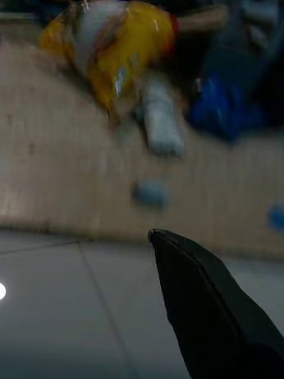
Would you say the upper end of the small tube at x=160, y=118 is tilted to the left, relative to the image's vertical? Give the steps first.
Ends: upper x=152, y=75; lower x=167, y=159
Result: yes
